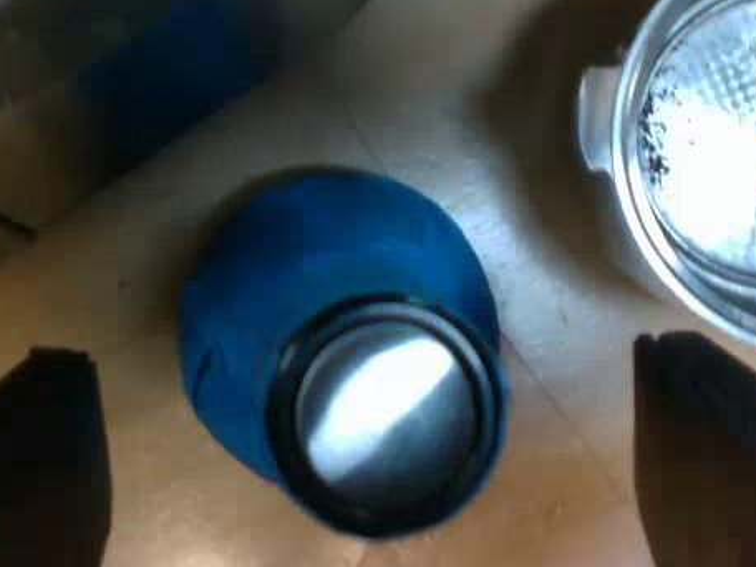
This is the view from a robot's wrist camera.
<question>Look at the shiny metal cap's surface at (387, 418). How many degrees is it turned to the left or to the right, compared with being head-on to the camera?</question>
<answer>8 deg right</answer>
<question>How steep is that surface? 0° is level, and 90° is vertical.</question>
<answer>1 deg</answer>
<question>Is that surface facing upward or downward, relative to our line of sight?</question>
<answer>down</answer>
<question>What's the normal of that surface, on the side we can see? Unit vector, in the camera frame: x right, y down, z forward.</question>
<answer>(0.12, 0.07, -0.99)</answer>
